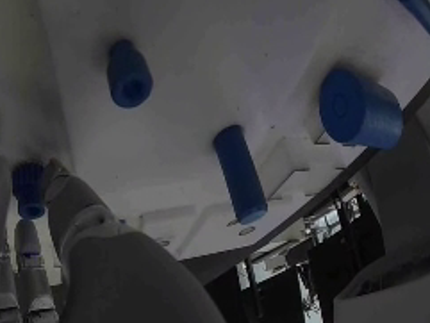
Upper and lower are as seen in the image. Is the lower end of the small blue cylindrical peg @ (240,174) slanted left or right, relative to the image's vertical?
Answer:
Right
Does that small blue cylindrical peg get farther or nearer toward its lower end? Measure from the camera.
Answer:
Nearer
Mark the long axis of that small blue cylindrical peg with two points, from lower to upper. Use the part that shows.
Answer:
(254,221) and (225,128)
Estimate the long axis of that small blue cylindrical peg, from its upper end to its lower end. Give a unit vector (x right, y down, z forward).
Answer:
x=0.32, y=0.85, z=-0.42
